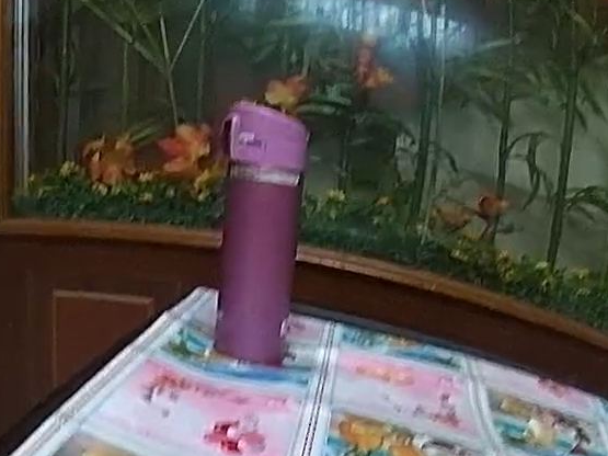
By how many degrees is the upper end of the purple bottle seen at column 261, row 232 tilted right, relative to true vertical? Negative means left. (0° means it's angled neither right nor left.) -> -3
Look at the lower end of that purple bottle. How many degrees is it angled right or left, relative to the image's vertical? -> 4 degrees left
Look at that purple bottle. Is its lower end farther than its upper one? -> yes
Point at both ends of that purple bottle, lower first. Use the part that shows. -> column 249, row 362 and column 268, row 104
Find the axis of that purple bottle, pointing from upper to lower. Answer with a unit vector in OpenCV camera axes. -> (-0.13, 0.98, 0.12)
